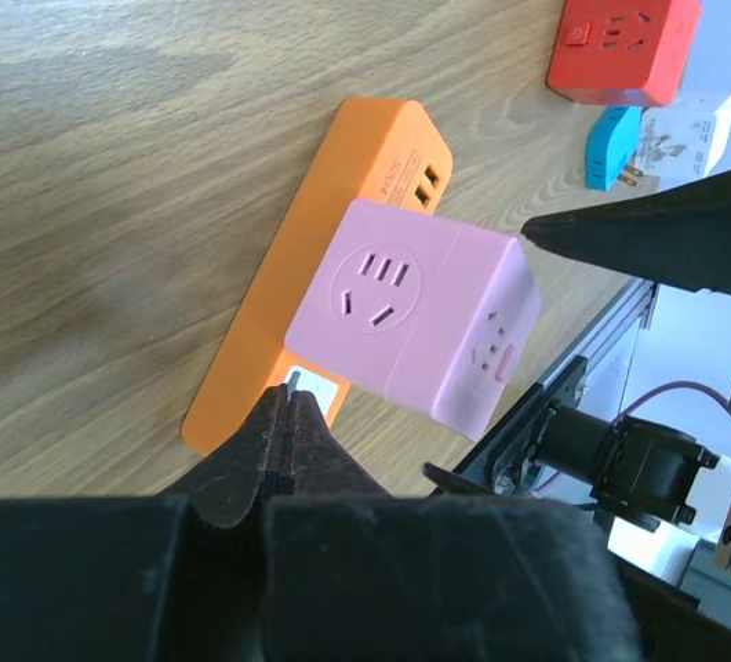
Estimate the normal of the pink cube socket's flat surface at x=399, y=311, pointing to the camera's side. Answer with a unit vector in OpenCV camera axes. [-0.38, -0.31, -0.87]
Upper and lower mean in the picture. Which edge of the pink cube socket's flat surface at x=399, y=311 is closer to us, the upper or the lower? the lower edge
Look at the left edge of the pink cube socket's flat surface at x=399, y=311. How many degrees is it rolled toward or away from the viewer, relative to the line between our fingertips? away from the viewer by 27°
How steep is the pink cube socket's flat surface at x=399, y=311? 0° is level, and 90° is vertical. 83°
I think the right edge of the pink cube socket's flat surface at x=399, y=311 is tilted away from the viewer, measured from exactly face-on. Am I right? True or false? false
